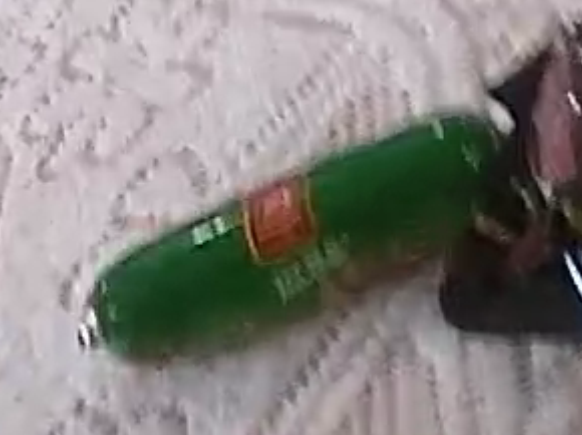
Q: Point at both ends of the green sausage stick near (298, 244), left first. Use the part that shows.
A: (87, 338) and (511, 152)
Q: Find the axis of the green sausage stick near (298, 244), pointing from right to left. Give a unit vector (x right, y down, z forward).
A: [-0.83, 0.36, 0.42]
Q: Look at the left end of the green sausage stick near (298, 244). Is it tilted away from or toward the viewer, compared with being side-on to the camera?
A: away
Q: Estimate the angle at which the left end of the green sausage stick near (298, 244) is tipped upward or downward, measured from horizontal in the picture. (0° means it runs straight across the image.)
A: down by 24 degrees
